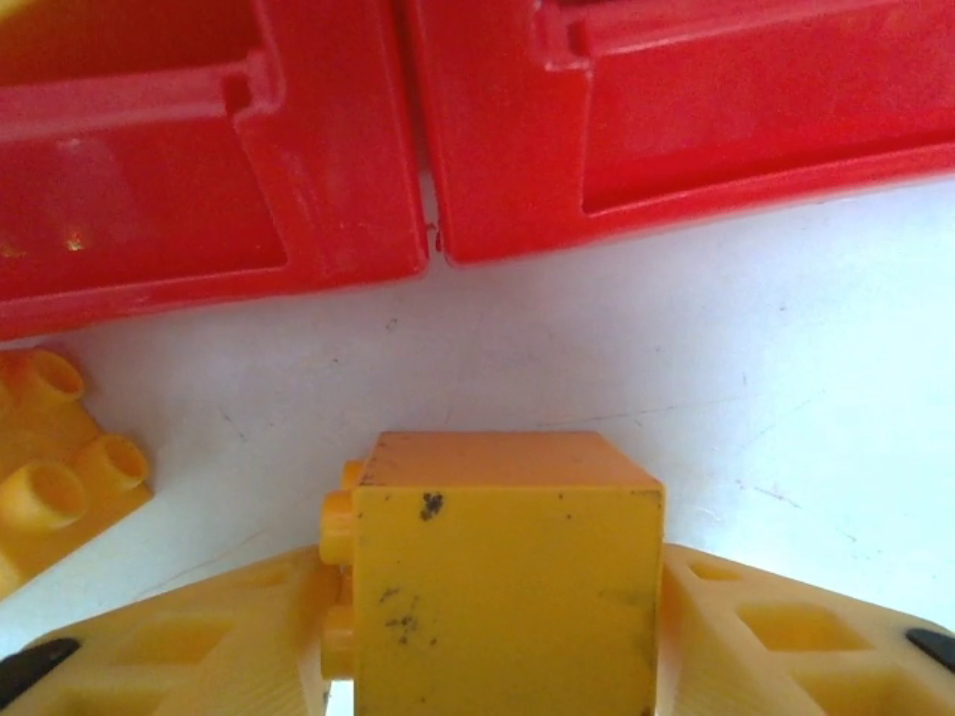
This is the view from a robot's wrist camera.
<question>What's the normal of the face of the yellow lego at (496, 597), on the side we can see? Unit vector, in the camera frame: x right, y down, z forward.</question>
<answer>x=0.06, y=0.03, z=-1.00</answer>
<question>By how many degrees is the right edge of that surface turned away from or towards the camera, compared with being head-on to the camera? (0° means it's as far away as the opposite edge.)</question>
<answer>away by 6 degrees</answer>
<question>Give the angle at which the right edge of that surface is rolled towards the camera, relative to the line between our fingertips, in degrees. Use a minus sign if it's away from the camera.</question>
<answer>-4</answer>
